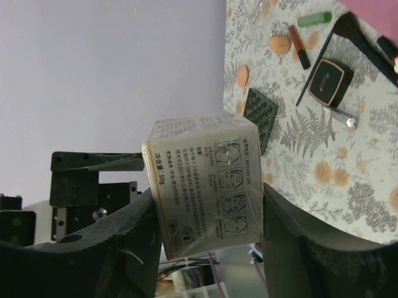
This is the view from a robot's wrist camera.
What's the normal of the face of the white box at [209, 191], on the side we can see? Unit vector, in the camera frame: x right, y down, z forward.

x=0.08, y=0.29, z=-0.95

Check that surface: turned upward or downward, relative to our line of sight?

Down.

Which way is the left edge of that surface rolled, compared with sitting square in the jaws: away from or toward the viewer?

Toward.

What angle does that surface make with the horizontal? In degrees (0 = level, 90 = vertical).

77 deg.

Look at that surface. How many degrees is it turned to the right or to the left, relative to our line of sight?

Right by 7 deg.

